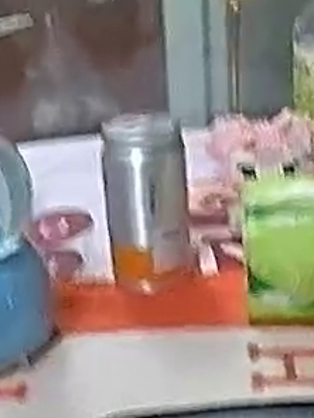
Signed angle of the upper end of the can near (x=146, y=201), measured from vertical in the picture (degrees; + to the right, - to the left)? -5
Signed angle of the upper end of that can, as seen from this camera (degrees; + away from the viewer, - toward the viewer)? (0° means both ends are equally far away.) -17
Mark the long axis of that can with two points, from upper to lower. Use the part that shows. (x=139, y=113) and (x=154, y=289)
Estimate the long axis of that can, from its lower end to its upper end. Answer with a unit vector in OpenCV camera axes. x=-0.09, y=-0.95, z=-0.30
